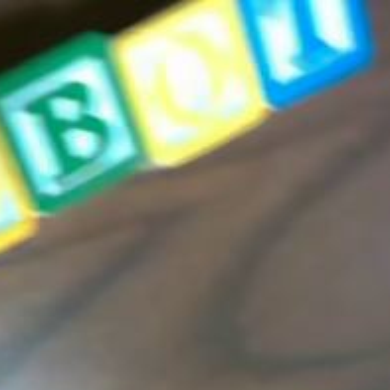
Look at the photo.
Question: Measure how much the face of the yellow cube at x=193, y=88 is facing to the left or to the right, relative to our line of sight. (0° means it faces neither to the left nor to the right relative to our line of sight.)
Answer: 35° to the right

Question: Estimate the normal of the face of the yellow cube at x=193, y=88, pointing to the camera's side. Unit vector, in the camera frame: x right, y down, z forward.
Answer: (0.57, 0.02, -0.82)

